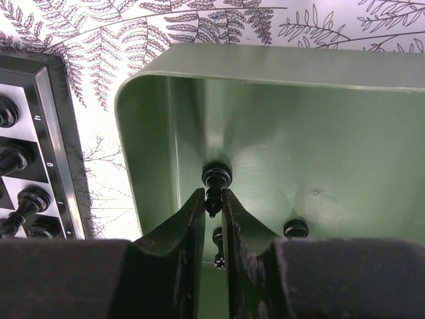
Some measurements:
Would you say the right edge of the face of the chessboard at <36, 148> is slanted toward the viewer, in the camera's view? yes
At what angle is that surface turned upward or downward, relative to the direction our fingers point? 16° upward
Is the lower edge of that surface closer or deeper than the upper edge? deeper
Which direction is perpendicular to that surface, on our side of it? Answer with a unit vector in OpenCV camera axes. [-0.08, 0.55, -0.83]
